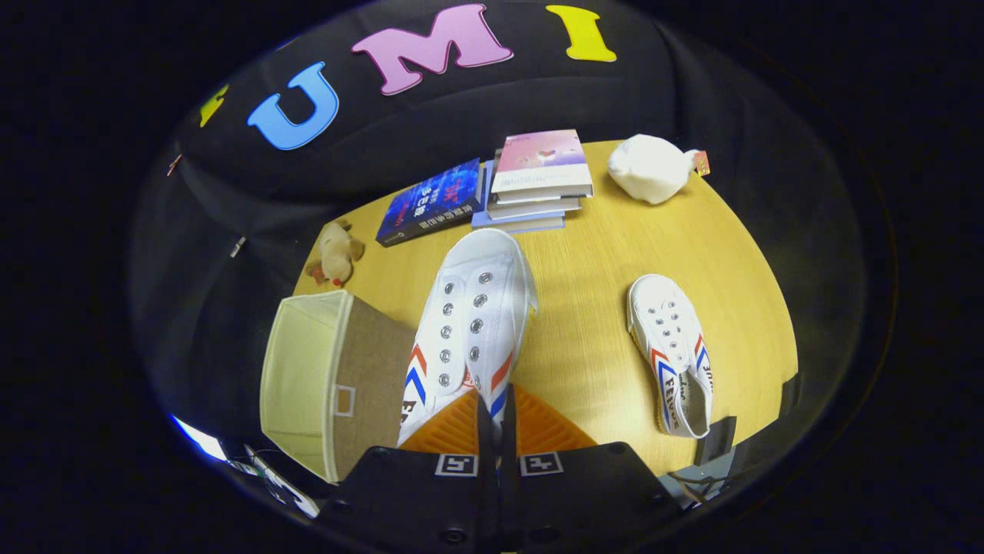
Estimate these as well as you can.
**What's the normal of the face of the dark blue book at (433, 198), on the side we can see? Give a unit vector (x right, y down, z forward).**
(-0.43, -0.47, -0.77)

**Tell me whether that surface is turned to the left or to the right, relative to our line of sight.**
Left

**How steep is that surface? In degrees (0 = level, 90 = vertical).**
7 degrees

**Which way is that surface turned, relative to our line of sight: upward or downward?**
Up

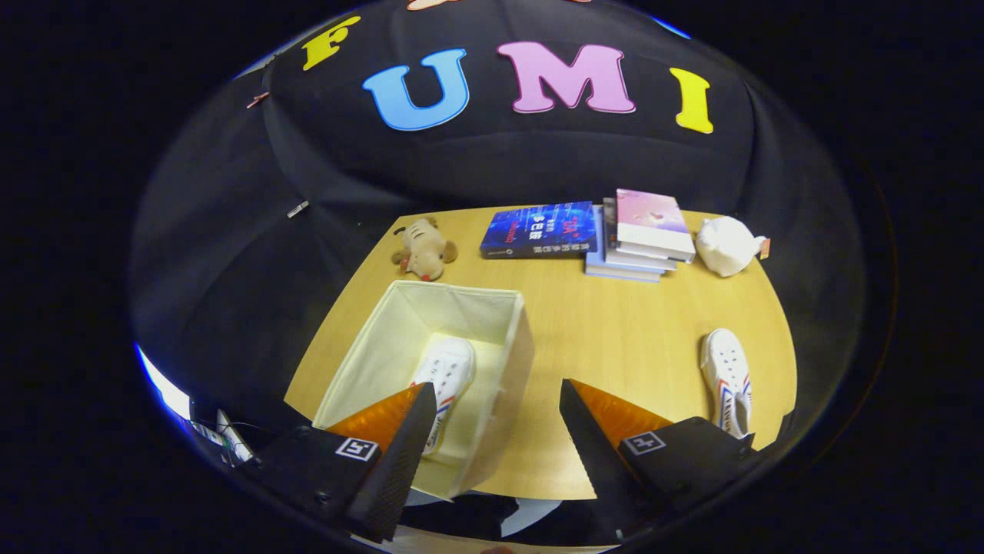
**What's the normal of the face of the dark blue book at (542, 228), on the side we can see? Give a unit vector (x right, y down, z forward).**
(-0.33, -0.67, -0.67)

